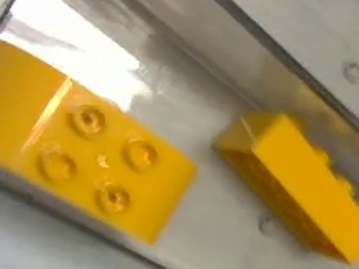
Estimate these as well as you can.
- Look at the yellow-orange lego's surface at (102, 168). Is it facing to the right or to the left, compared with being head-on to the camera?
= Right
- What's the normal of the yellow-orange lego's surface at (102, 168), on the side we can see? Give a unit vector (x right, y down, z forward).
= [0.38, 0.00, -0.92]
